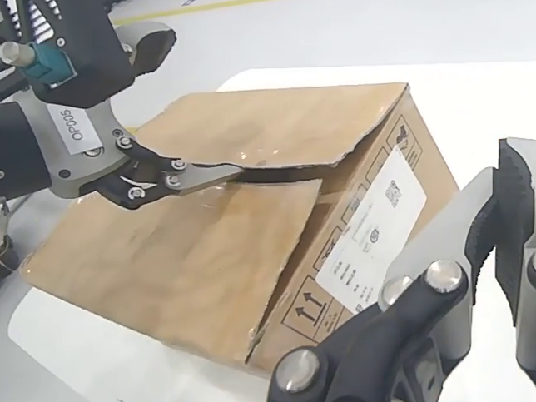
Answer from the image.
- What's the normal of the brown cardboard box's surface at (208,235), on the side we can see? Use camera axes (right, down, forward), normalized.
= (-0.64, -0.52, -0.57)
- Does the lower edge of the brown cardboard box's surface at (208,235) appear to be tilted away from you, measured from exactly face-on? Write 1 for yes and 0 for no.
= 0
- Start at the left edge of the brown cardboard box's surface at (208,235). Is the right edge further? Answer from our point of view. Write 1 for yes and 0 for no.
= 0
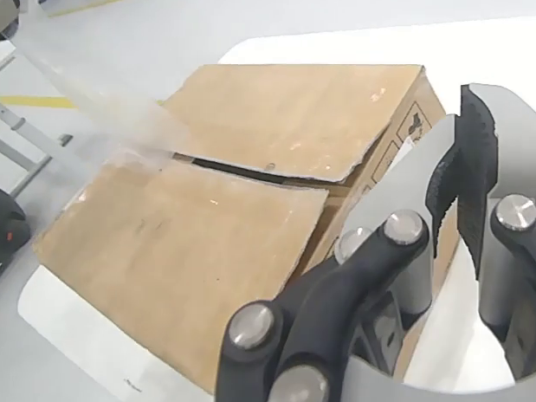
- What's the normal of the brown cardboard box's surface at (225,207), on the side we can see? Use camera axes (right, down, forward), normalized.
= (-0.61, -0.53, -0.59)
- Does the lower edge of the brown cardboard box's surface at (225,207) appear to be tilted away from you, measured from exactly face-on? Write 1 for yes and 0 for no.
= 0
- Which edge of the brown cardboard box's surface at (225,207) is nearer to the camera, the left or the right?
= the right edge
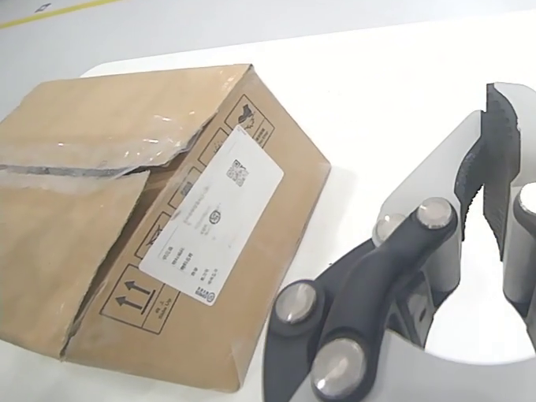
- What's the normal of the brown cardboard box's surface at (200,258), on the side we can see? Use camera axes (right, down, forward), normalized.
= (0.75, 0.05, -0.66)
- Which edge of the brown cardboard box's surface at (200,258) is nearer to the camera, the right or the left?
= the left edge
